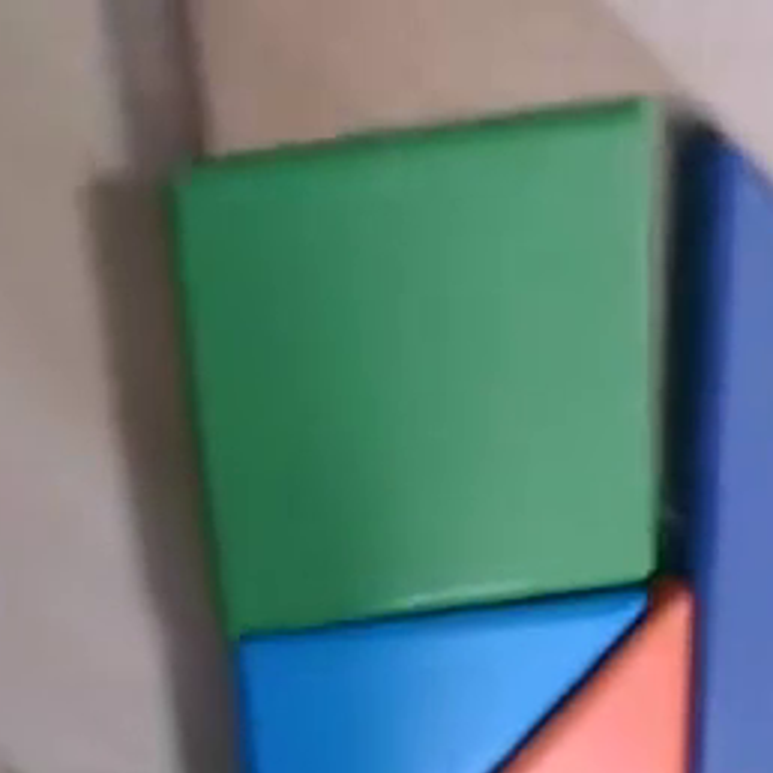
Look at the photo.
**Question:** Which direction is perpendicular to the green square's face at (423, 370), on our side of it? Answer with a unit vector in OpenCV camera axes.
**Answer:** (0.09, 0.12, -0.99)

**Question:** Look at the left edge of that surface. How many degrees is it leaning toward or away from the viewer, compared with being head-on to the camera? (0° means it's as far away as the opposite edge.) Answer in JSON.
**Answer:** {"direction": "toward", "degrees": 7}

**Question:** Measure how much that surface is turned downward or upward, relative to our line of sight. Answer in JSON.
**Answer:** {"direction": "down", "degrees": 6}

